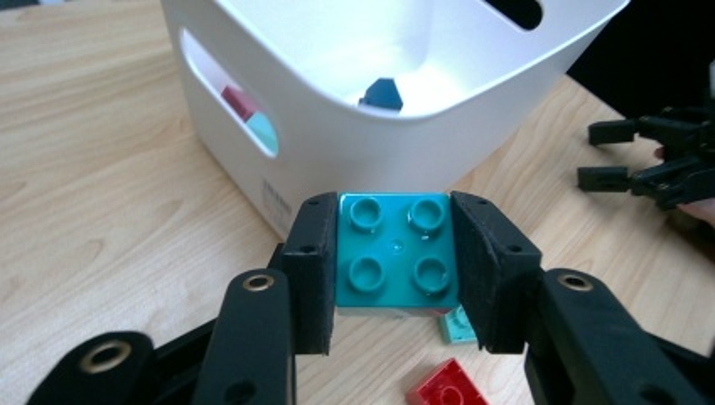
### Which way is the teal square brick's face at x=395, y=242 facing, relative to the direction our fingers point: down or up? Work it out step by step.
Normal (right, down, forward): (-0.01, -0.36, -0.93)
Fingers: (0.00, -0.30, 0.95)
Result: Up.

